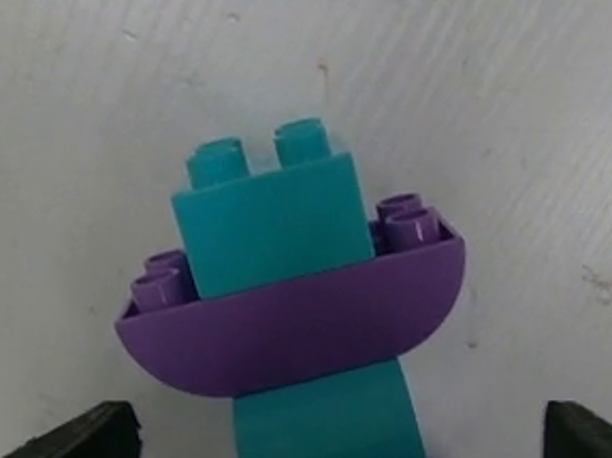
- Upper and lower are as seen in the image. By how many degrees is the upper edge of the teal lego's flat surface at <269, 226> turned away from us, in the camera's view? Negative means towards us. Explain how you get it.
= Normal (right, down, forward): [0.03, 0.16, -0.99]
Result: -9
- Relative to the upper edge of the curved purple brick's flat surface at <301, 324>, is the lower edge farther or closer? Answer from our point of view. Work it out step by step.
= Normal (right, down, forward): [0.03, 0.26, -0.97]
Result: Farther
